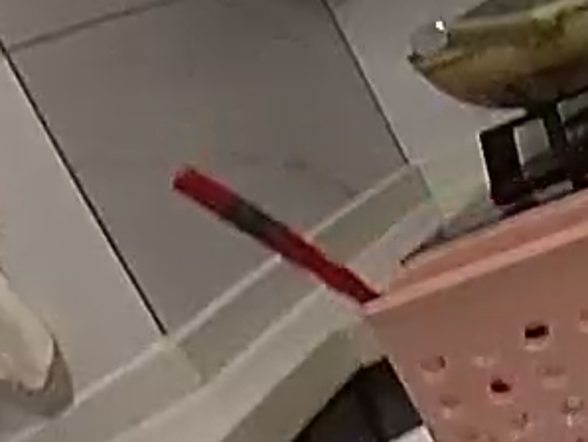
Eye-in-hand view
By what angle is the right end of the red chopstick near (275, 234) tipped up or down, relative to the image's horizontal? down by 33°
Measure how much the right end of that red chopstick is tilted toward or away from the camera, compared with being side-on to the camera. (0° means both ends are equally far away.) away by 2°
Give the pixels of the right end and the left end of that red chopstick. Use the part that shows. (374, 300) and (175, 172)
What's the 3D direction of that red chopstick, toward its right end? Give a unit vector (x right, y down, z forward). x=0.81, y=0.58, z=0.04
